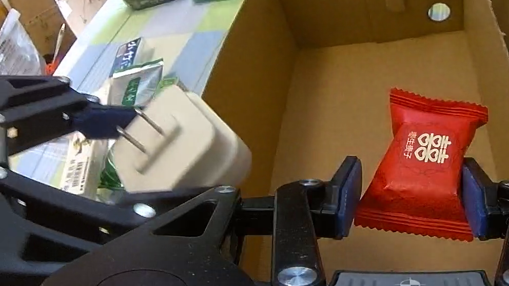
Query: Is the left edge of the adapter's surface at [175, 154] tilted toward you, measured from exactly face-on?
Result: Nope
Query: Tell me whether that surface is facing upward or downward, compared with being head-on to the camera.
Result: Upward
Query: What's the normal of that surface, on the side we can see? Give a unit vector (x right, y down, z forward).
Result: (-0.43, -0.51, -0.75)
